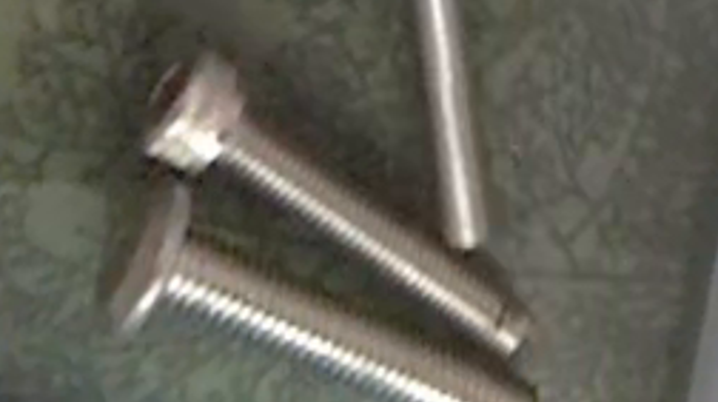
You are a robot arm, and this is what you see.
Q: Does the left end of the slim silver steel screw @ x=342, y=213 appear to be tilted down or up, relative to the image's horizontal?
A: Up
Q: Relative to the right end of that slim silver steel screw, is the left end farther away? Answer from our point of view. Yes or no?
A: No
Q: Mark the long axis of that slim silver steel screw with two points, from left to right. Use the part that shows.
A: x=161, y=90 and x=526, y=338
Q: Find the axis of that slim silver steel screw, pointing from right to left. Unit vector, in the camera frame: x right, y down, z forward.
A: (-0.80, -0.50, -0.33)
